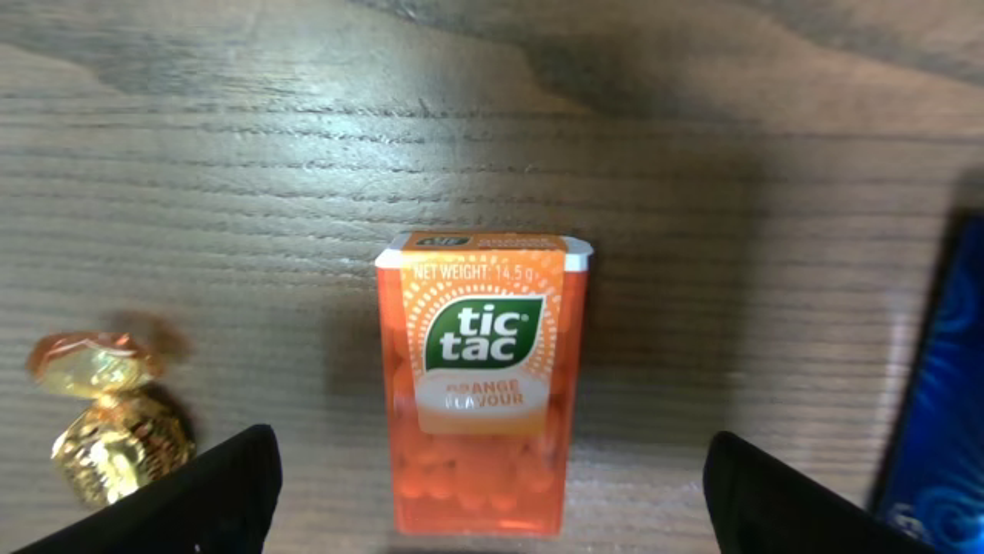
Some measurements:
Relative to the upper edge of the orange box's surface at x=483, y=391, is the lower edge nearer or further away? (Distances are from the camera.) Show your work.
Normal (right, down, forward): [0.01, 0.27, -0.96]
Result: further away
